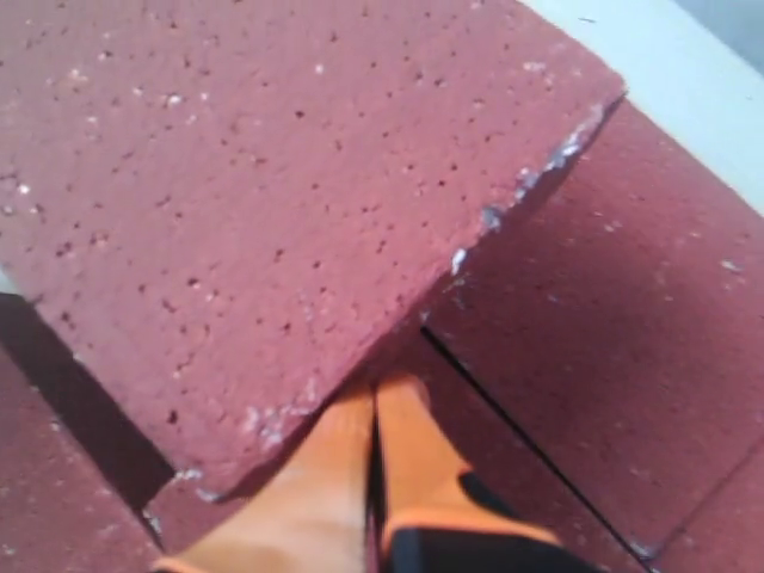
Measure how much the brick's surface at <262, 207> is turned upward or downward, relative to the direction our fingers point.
33° up.
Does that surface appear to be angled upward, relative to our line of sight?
Yes.
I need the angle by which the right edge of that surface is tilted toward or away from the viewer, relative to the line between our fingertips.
3° toward.
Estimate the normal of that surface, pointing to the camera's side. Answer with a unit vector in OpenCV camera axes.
[-0.02, -0.17, -0.99]
